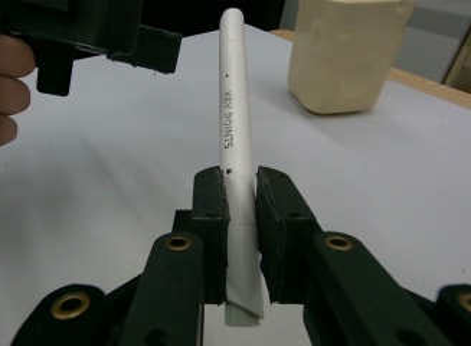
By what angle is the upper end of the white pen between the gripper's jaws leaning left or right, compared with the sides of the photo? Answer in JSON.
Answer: {"direction": "left", "degrees": 3}
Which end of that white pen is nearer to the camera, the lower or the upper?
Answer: the lower end
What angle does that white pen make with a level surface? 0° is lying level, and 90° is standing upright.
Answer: 19 degrees
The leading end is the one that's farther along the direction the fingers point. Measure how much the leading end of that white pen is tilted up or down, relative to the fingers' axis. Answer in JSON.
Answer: {"direction": "up", "degrees": 41}
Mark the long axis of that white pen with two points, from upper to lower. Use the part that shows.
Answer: [229, 9] and [246, 325]
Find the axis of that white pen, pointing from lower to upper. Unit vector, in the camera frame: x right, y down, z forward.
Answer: x=-0.04, y=-0.86, z=0.51
